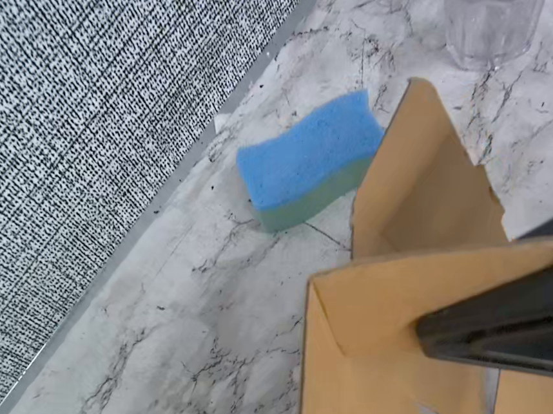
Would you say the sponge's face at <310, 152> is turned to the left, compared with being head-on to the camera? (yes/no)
Yes
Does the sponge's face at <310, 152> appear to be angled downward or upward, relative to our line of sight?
Up
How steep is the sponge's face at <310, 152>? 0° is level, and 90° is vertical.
5 degrees
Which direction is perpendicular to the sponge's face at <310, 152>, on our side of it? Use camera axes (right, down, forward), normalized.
(-0.26, -0.55, -0.79)
